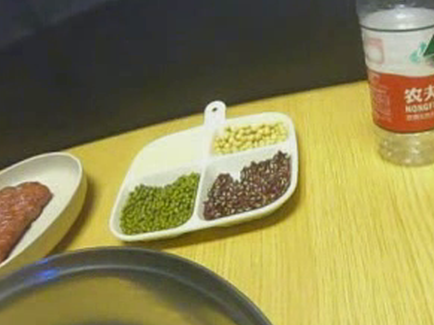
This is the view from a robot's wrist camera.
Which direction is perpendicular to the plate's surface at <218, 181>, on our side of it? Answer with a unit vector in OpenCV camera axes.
(-0.34, -0.78, -0.52)
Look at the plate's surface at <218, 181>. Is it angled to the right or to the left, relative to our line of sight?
left
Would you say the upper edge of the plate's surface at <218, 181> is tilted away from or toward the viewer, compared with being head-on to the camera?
away
